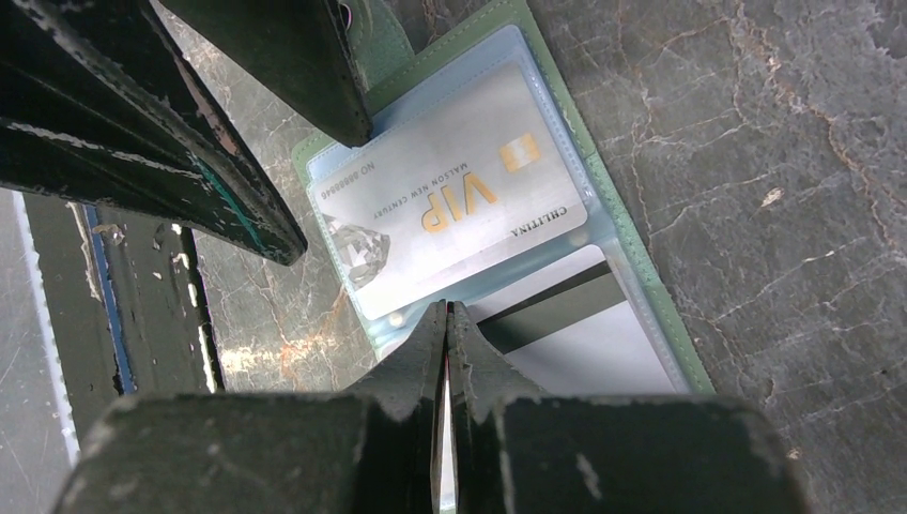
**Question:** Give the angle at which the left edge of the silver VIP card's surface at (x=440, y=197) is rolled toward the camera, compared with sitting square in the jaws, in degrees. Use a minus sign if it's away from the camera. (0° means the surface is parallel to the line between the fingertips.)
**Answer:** -21

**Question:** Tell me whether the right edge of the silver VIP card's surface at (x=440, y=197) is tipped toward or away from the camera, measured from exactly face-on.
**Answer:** Toward the camera

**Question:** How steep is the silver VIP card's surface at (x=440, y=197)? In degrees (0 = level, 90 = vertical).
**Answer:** 2°

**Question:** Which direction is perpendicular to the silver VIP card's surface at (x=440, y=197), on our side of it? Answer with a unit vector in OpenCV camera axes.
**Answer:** (-0.35, 0.06, -0.93)

